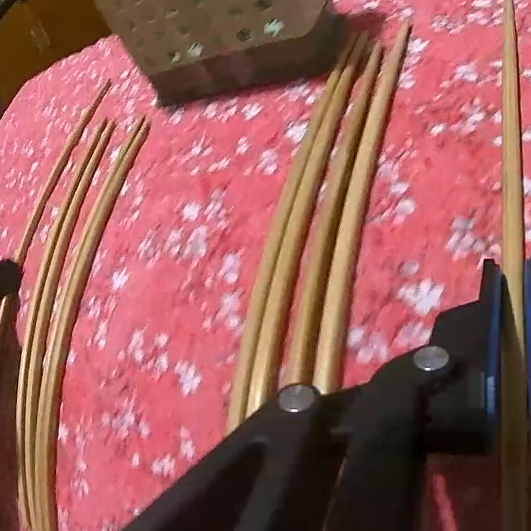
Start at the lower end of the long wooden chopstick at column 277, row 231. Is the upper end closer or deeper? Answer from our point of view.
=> deeper
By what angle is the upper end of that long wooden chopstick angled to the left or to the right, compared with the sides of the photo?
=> to the right by 17 deg
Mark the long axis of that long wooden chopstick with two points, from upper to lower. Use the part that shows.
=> column 353, row 34 and column 233, row 434
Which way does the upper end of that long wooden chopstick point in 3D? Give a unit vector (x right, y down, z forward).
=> (0.28, -0.90, 0.34)
